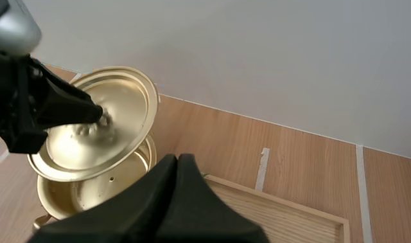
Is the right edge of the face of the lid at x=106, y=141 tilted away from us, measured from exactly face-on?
no
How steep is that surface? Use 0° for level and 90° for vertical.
6 degrees
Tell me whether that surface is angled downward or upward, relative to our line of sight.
upward
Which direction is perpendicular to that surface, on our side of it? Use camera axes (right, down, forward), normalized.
[-0.11, -0.56, -0.82]
